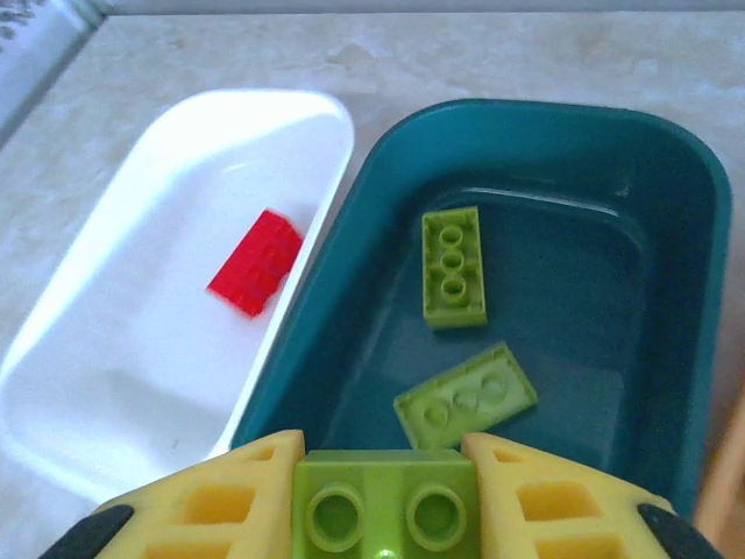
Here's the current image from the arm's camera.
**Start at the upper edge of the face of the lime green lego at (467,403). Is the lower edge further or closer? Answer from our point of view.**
Closer

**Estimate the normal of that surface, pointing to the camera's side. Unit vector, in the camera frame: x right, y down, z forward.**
[-0.28, -0.41, -0.87]

